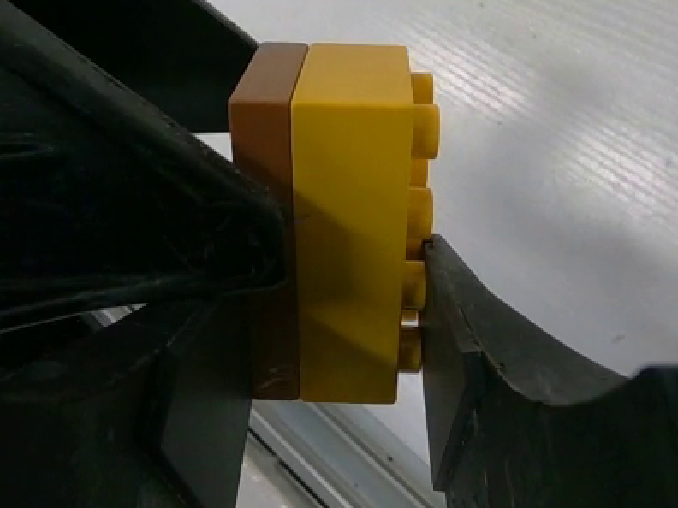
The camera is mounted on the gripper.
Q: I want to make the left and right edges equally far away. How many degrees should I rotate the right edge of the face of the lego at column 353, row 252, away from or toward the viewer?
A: turn it away from the viewer by 2°
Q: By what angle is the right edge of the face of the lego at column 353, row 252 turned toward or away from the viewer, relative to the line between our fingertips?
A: 0°
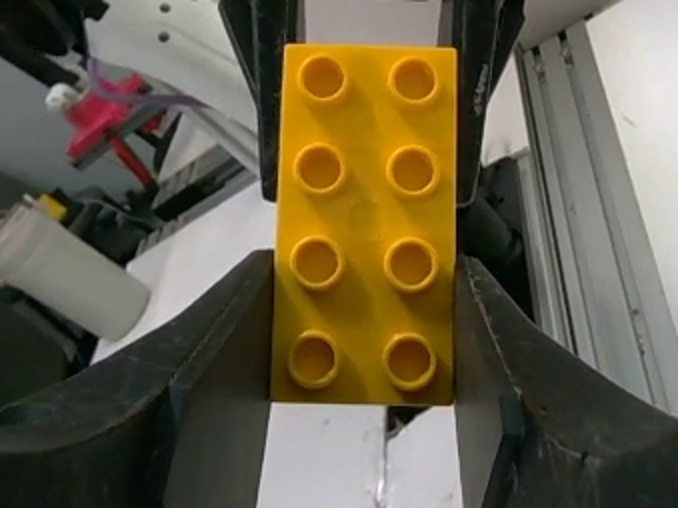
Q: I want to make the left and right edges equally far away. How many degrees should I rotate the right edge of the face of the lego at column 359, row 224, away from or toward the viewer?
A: turn it away from the viewer by 3°
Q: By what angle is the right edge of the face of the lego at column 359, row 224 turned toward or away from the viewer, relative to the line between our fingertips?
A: 0°
